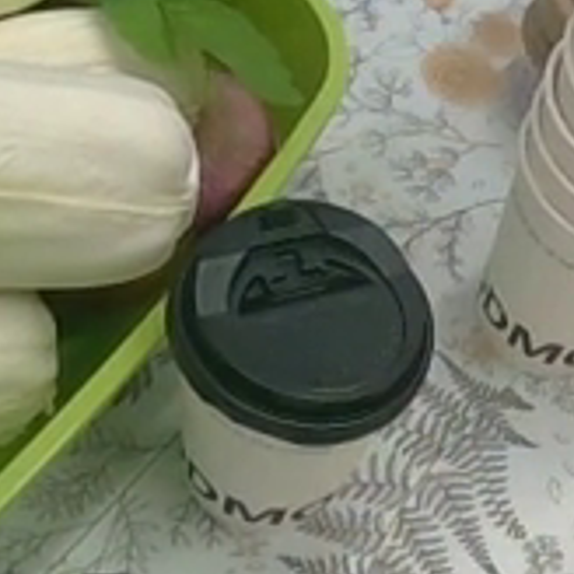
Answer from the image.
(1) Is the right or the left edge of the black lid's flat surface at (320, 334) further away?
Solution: the right edge
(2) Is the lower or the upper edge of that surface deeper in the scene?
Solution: the upper edge
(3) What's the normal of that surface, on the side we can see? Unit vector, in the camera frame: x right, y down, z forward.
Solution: [0.18, -0.58, -0.79]
